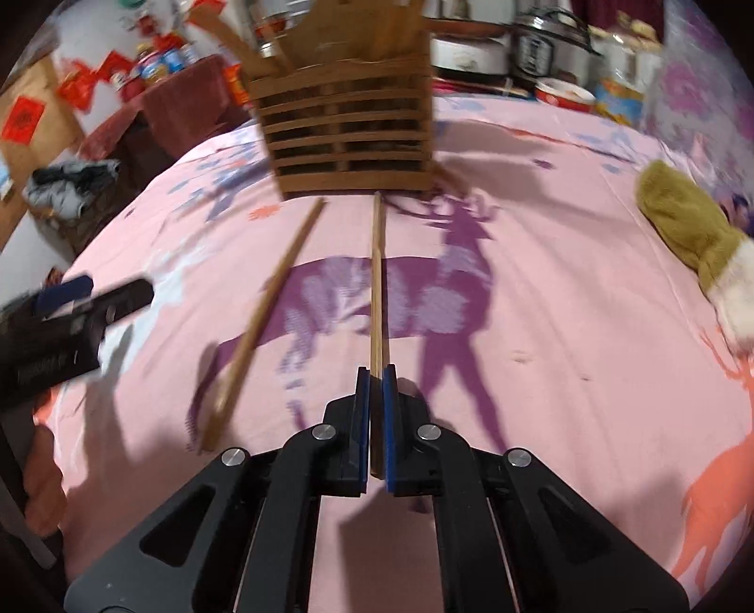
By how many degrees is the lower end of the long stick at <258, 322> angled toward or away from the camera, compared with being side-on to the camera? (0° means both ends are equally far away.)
32 deg toward
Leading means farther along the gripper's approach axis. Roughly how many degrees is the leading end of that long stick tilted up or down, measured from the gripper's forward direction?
38 deg up
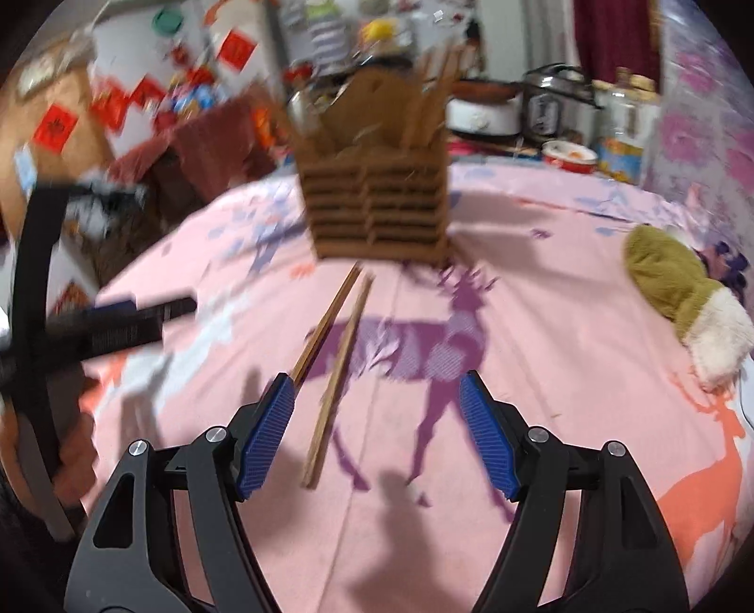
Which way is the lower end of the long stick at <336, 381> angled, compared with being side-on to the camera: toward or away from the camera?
toward
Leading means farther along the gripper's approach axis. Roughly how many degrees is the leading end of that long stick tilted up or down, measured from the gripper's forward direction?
27 deg up
